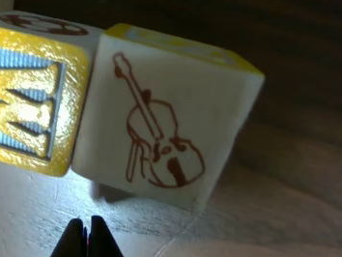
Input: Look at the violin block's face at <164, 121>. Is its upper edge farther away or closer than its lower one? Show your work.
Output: Normal (right, down, forward): x=0.01, y=0.39, z=-0.92
Result: closer
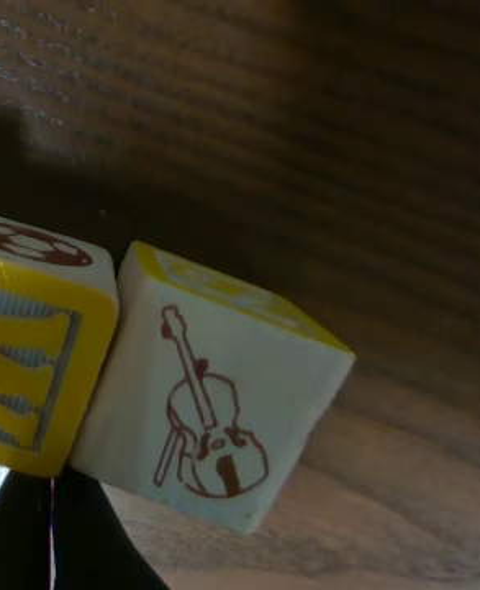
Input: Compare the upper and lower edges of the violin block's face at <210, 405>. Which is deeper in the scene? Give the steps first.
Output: Normal (right, down, forward): x=0.25, y=0.23, z=-0.94
Result: lower
